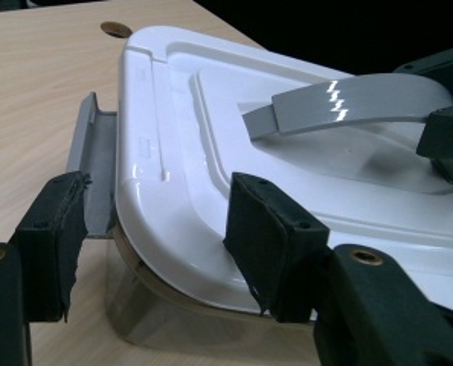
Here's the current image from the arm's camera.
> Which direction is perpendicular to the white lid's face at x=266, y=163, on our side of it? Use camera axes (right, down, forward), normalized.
[0.46, -0.57, -0.68]
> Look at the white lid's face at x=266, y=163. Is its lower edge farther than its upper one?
no
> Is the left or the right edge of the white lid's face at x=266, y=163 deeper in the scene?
right
